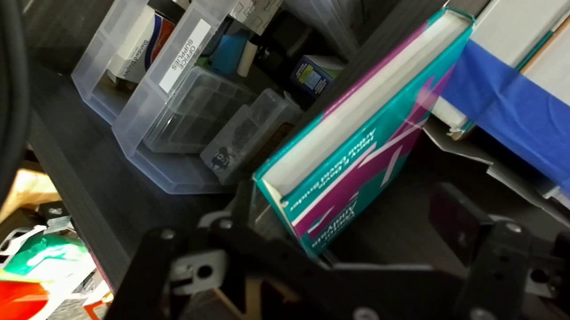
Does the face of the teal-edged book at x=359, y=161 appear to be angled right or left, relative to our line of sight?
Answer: right
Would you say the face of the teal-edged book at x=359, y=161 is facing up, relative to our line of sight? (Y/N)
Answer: N
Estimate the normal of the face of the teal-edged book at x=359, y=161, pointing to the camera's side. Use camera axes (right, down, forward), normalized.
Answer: [0.67, 0.64, -0.38]
